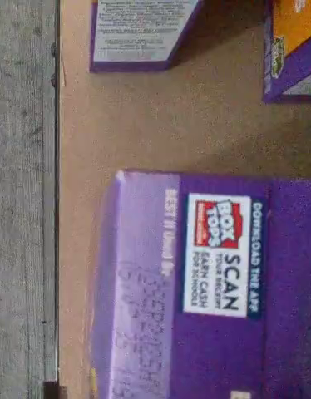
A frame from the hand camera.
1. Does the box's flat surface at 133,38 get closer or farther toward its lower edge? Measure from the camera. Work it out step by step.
Normal (right, down, forward): x=0.00, y=1.00, z=-0.04
Result: Farther.
